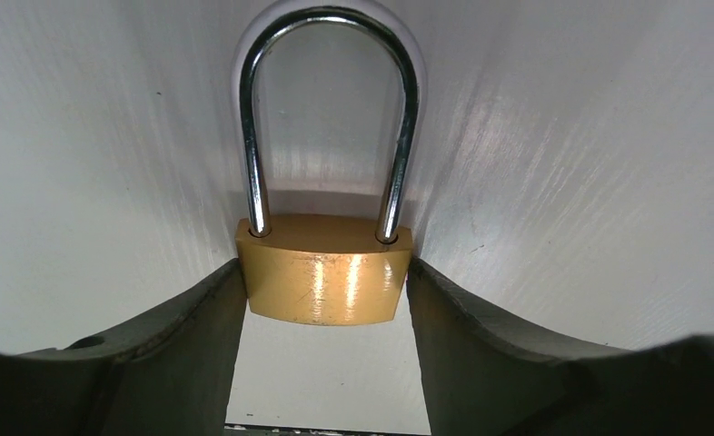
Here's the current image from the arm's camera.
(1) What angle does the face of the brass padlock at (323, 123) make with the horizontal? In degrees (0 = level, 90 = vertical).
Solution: 0°
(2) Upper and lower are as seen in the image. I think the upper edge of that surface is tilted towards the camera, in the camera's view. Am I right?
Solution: Yes
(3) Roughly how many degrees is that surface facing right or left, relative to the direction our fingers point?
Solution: 3° left
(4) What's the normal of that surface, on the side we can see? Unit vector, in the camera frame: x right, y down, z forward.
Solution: x=0.00, y=0.74, z=-0.67
